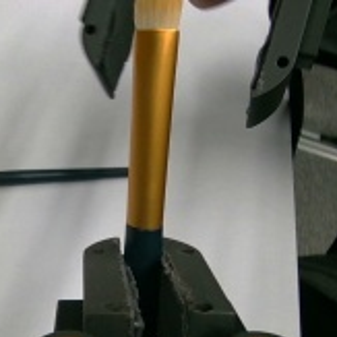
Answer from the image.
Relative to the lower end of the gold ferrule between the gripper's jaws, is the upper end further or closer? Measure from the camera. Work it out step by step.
Ends: upper (156, 29); lower (145, 230)
Axis, lower to upper (right, down, forward): x=0.06, y=-0.96, z=-0.27
Result: closer

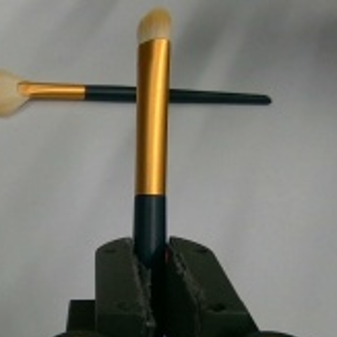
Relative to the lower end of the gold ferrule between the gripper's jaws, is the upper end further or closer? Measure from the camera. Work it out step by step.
Ends: upper (155, 40); lower (149, 193)
Axis, lower to upper (right, down, forward): x=0.03, y=-0.99, z=0.14
Result: further

